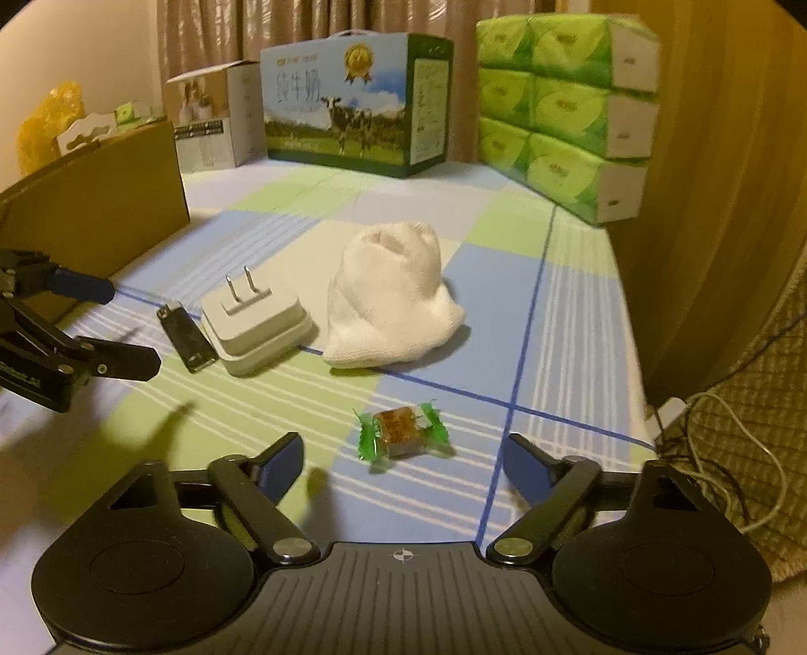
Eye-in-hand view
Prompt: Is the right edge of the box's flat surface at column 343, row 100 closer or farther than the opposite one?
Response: Closer.

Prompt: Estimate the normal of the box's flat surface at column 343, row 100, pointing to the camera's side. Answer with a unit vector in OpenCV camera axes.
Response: (-0.52, 0.53, -0.67)

